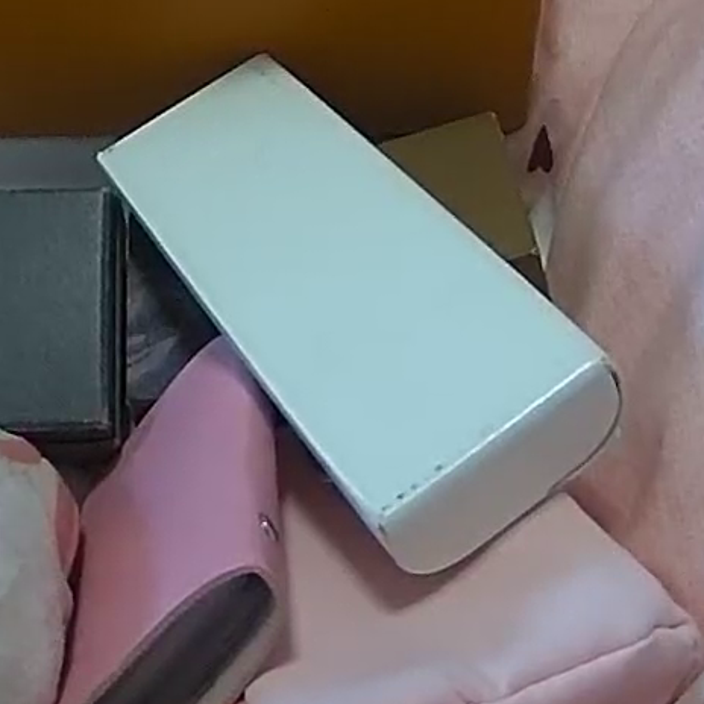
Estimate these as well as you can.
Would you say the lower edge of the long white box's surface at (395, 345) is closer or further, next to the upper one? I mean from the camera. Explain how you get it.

Normal (right, down, forward): x=-0.28, y=-0.62, z=-0.74
Result: closer

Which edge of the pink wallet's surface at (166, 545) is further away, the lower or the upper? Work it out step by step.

Normal (right, down, forward): x=-0.62, y=-0.58, z=-0.54
Result: the upper edge

